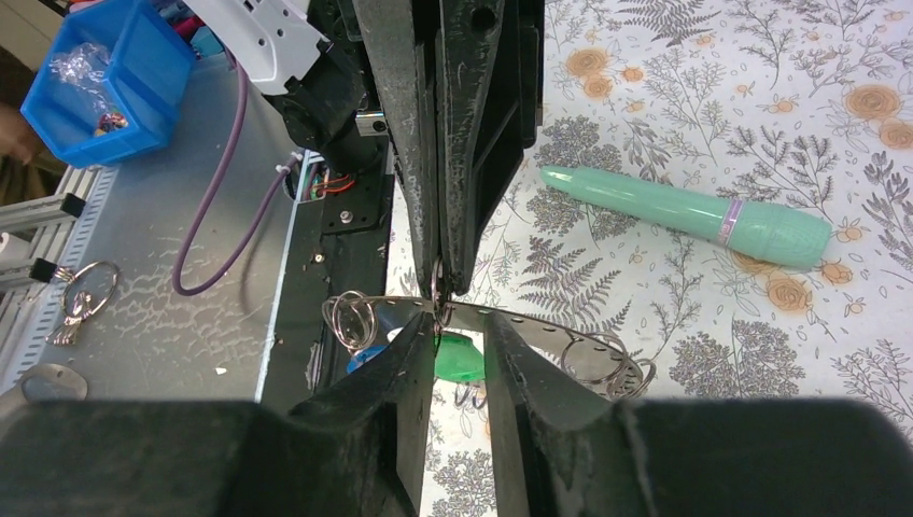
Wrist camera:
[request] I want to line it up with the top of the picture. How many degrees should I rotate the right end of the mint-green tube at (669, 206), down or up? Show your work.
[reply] Ends: right (824, 248); left (541, 171)
Result: turn it 15 deg up
